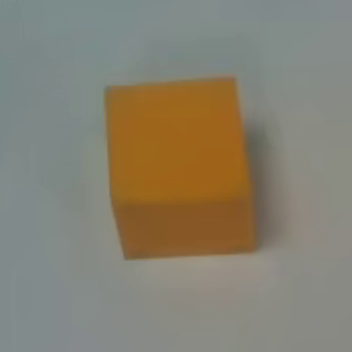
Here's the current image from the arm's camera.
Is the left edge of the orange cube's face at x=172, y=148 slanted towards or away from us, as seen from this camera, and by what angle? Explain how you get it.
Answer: Normal (right, down, forward): (-0.05, -0.46, -0.89)
Result: away from us by 4°
